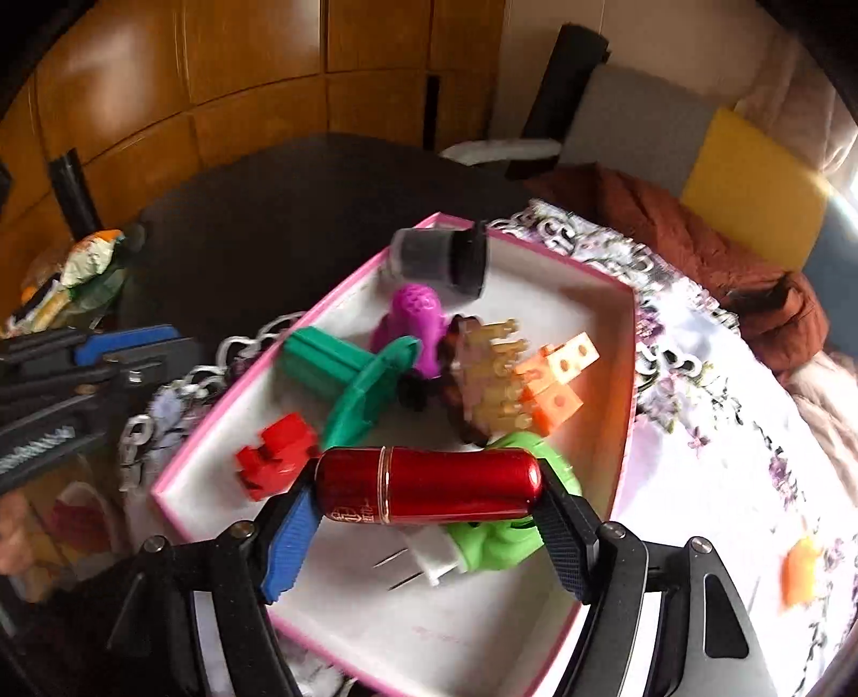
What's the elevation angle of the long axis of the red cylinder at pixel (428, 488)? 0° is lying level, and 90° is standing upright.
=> 2 degrees
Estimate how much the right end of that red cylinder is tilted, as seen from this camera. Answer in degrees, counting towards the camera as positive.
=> -1
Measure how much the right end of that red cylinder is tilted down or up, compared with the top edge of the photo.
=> up by 1 degree
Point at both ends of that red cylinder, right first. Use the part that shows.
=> (541, 482) and (315, 485)
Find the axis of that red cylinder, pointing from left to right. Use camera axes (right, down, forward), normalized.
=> x=1.00, y=0.00, z=0.03
